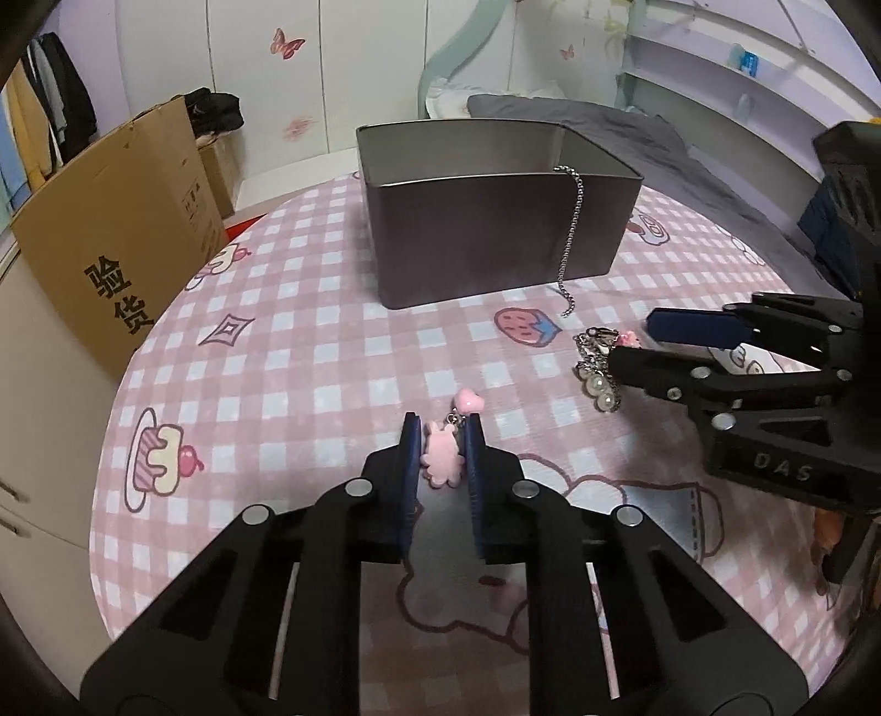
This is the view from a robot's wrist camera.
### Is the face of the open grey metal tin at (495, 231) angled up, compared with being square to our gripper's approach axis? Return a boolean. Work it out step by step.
Normal (right, down, forward): (0.26, 0.79, -0.56)
Fingers: (0.00, -0.32, 0.95)
Result: False

